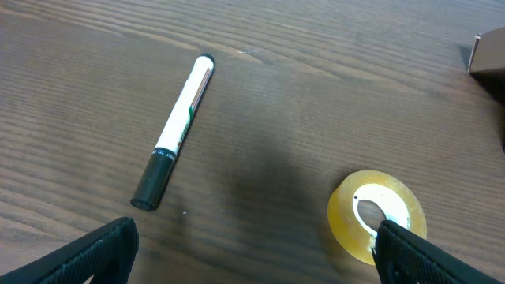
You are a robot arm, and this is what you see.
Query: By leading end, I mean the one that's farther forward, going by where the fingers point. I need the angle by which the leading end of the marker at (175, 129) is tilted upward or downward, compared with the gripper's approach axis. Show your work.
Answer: Ends: upper (208, 53); lower (142, 209)
Axis, lower to upper (right, down, forward): x=0.18, y=-0.83, z=0.53
Fingers: x=0.01, y=-0.44, z=0.90
Result: 31 deg upward
